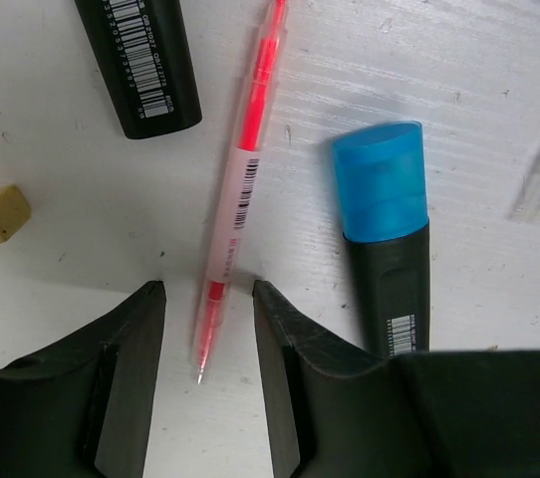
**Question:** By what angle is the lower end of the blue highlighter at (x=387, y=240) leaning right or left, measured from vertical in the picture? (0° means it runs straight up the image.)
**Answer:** Right by 7°.

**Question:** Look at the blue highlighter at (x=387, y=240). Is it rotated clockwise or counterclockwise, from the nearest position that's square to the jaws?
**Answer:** Counterclockwise.

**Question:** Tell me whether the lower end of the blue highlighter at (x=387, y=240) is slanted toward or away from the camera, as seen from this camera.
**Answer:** Away.

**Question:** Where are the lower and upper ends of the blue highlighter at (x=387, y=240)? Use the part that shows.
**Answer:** (x=400, y=357) and (x=373, y=126)

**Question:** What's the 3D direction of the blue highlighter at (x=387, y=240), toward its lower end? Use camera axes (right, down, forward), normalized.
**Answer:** x=0.24, y=0.84, z=0.48

